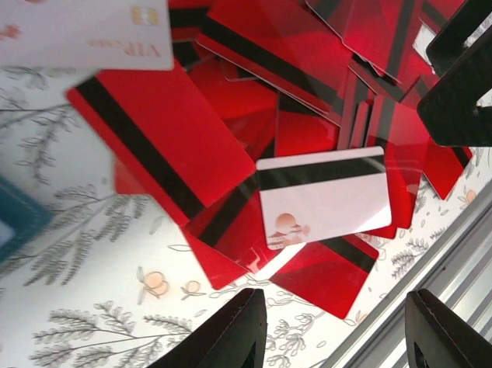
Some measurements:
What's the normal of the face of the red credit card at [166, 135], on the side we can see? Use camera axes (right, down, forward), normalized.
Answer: (0.15, 0.01, -0.99)
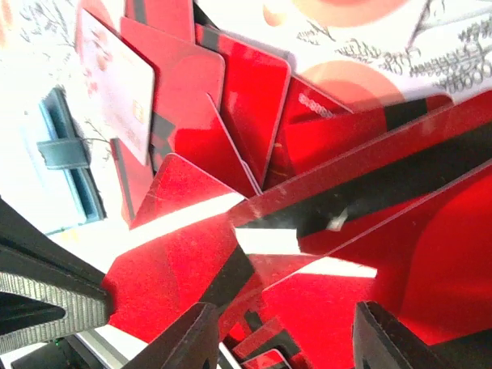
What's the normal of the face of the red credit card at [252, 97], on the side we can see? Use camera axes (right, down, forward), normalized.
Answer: (-0.71, 0.19, -0.68)
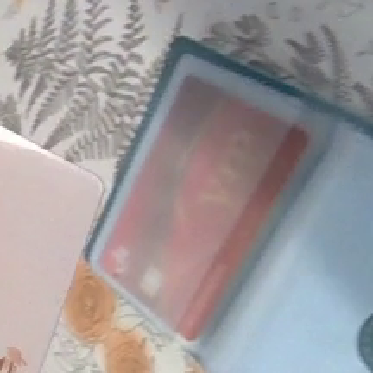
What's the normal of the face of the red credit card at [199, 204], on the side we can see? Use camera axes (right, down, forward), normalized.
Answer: (-0.62, -0.06, -0.78)
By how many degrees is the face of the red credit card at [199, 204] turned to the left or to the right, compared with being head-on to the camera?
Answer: 37 degrees left
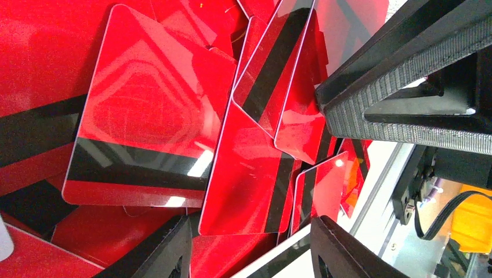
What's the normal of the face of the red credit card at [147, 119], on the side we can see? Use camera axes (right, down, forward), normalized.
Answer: (0.64, 0.13, -0.75)
